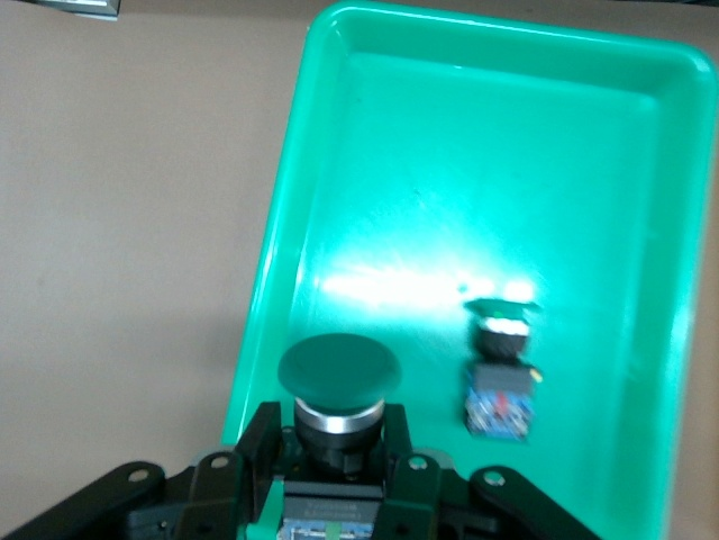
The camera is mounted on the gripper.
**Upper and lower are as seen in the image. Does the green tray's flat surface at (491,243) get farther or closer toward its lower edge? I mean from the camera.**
closer

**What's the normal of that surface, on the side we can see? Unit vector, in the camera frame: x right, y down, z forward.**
(-0.07, -0.08, -0.99)

